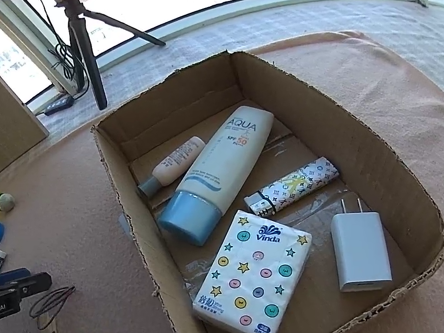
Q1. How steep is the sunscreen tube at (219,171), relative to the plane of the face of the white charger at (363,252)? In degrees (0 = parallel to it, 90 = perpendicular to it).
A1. 3 degrees

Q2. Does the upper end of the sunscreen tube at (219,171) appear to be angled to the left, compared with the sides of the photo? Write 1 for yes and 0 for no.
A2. 0

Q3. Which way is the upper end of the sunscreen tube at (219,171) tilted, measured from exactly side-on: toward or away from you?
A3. Away from me

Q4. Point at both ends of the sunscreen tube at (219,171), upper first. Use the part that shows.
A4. (261,106) and (176,237)

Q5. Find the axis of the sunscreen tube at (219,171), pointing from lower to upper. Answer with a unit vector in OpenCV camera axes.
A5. (0.47, -0.74, 0.48)

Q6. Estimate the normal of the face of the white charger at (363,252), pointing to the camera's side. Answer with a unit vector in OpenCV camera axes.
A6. (-0.28, -0.60, -0.75)

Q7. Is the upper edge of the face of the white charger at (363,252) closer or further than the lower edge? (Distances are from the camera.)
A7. Further

